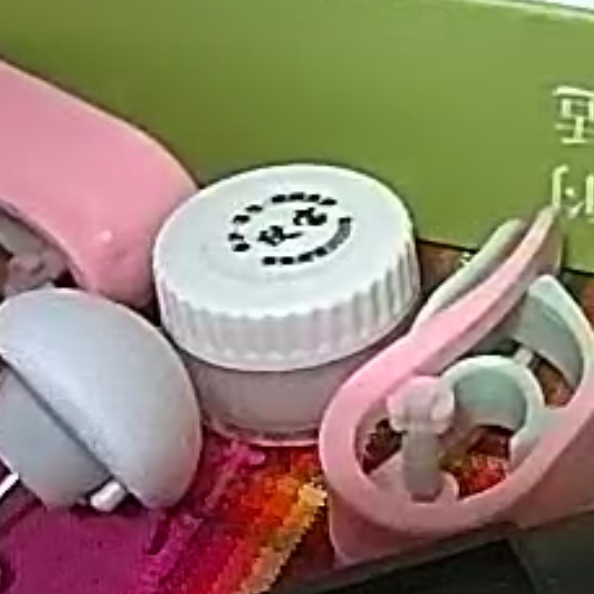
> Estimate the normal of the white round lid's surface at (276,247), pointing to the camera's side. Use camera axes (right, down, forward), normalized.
x=-0.13, y=-0.76, z=-0.64
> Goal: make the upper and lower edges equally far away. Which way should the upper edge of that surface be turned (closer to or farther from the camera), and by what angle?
turn it 52° closer to the camera
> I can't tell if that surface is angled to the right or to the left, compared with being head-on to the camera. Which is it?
to the left
